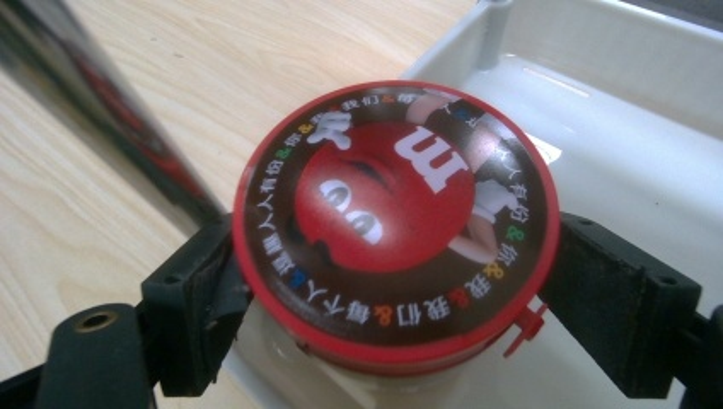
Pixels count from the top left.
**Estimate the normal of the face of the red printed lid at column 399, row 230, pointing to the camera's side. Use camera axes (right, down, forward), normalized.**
(-0.05, -0.47, -0.88)

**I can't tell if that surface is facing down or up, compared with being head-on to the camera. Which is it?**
Up.

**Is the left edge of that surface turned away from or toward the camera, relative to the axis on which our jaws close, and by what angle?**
3 degrees away.

